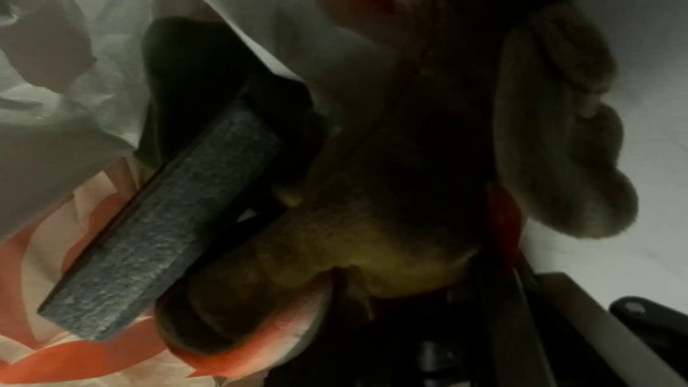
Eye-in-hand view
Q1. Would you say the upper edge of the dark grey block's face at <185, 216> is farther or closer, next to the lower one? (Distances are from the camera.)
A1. closer

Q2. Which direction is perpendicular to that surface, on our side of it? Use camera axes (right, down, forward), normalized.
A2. x=-0.04, y=0.45, z=-0.89

